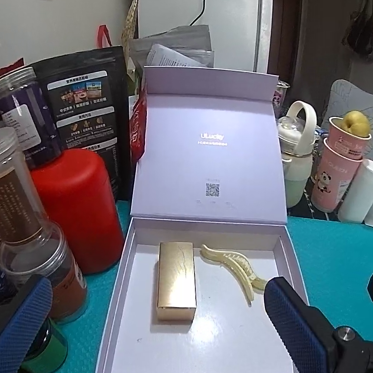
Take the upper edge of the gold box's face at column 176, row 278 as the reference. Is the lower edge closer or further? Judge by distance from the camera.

closer

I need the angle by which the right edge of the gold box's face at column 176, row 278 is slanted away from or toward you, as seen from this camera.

away by 3 degrees

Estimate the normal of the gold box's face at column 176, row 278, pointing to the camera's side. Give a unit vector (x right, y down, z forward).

[0.06, -0.80, -0.60]

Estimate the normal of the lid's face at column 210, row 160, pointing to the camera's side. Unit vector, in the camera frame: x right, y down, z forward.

[0.04, -0.39, -0.92]

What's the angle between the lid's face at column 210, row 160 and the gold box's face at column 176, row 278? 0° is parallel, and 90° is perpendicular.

30 degrees

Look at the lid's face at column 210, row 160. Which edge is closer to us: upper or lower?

lower

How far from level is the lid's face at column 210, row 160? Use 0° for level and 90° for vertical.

28 degrees

